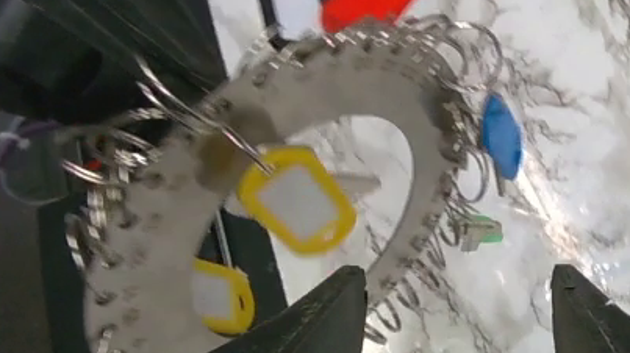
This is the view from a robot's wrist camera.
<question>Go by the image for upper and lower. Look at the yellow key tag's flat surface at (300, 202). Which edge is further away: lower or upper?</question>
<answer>lower</answer>
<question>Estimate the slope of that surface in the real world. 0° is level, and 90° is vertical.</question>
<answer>67°</answer>
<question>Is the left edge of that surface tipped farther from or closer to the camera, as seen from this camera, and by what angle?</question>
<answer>16° closer</answer>
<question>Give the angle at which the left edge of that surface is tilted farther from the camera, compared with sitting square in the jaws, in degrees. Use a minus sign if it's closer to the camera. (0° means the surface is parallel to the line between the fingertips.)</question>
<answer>-26</answer>
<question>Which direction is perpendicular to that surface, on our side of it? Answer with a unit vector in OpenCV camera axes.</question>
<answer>[0.25, 0.53, -0.81]</answer>
